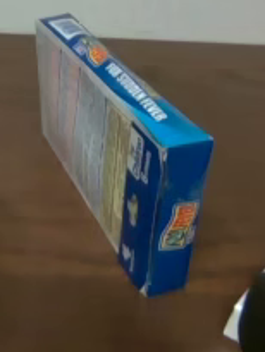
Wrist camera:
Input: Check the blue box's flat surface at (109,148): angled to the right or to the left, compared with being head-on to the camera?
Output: Left
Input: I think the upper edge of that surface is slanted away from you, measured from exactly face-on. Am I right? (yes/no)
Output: No
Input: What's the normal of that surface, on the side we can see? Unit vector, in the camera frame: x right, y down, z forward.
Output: [-0.89, 0.21, -0.40]
